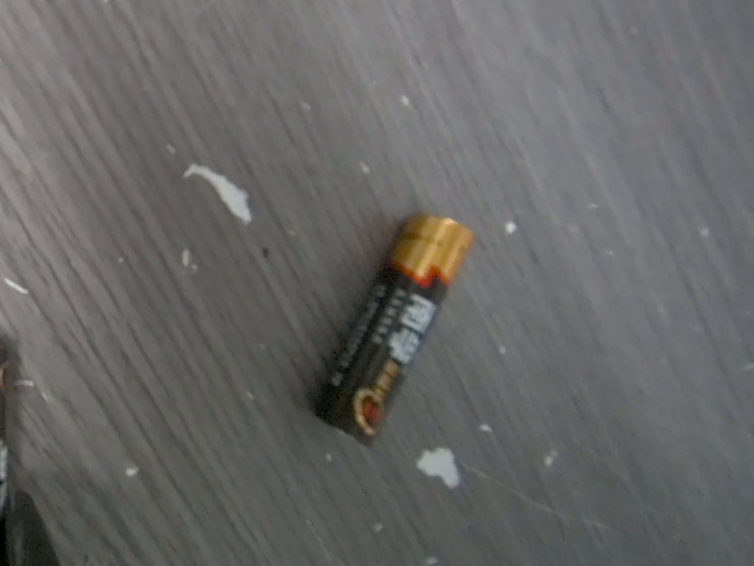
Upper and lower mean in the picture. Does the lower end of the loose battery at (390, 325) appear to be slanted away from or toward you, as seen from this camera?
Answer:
toward
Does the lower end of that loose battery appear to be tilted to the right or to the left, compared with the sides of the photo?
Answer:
left
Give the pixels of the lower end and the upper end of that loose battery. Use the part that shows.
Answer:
(339, 429) and (445, 216)
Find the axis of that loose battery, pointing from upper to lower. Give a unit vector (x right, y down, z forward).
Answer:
x=-0.40, y=0.89, z=-0.21
